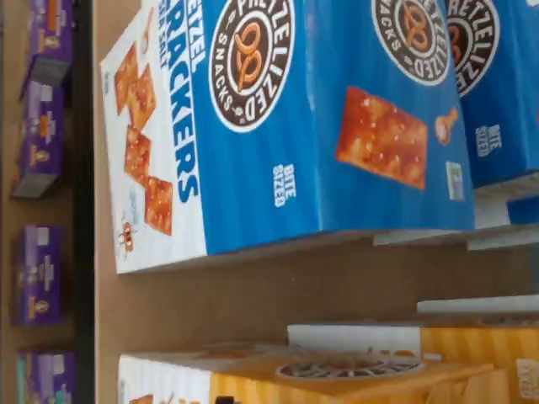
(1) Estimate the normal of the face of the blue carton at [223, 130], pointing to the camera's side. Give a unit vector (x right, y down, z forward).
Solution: [-0.83, -0.02, -0.56]
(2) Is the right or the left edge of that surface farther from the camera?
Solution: the left edge
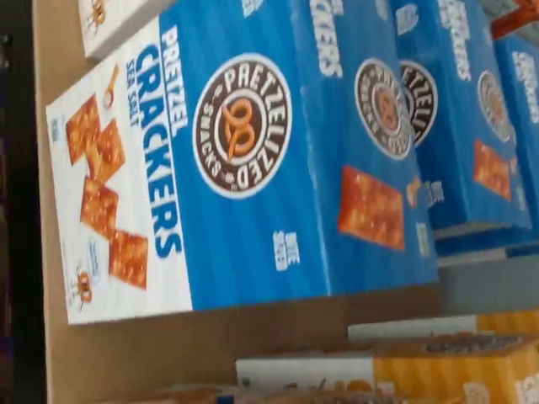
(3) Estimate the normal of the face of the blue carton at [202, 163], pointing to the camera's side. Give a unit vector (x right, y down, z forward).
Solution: [-0.70, -0.04, -0.72]
